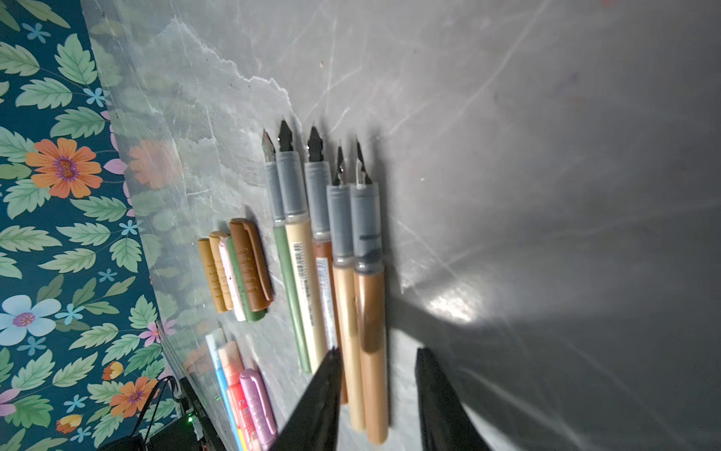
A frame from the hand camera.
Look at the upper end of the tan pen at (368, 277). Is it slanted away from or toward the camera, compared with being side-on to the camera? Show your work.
Ends: upper (360, 144); lower (380, 444)
Axis, lower to upper (right, down, forward): (-0.07, -0.98, -0.19)
Result: Toward

